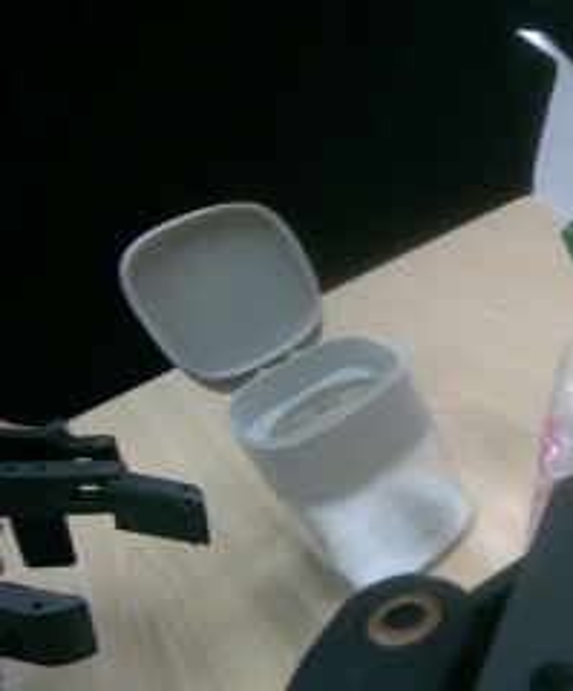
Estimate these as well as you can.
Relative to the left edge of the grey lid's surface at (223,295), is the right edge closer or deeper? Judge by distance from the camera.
deeper
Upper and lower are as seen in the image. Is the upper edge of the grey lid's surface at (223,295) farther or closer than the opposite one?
closer
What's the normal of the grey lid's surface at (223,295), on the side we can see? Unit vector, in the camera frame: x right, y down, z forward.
(0.38, 0.21, -0.90)
